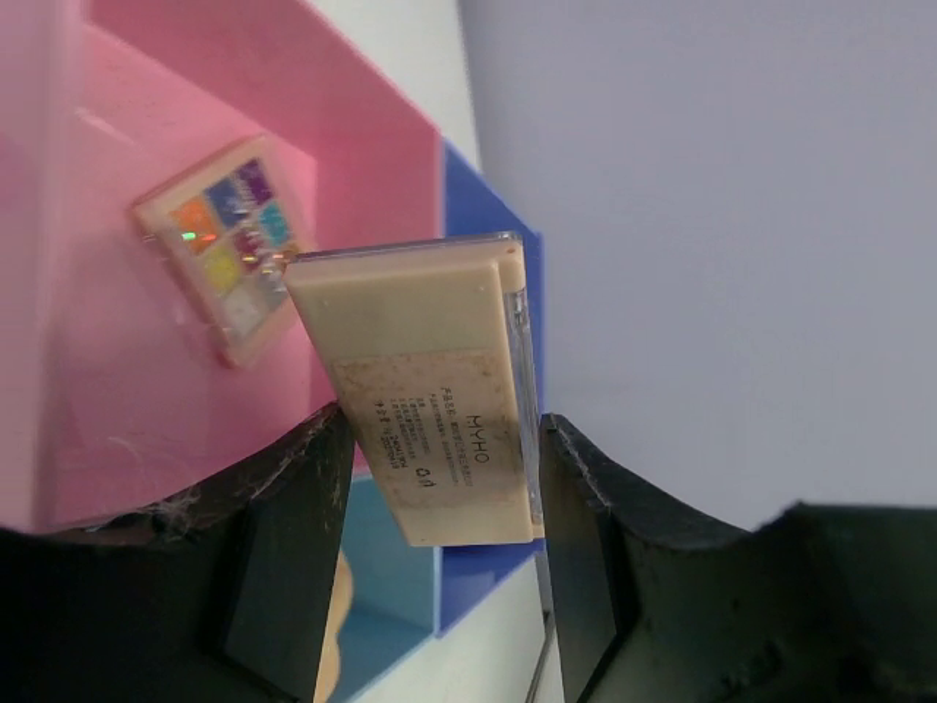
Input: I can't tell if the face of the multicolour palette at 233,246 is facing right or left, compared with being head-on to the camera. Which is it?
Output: Right.
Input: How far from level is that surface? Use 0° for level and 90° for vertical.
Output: 3 degrees.
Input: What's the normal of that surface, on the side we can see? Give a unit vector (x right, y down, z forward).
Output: (0.93, 0.01, -0.37)
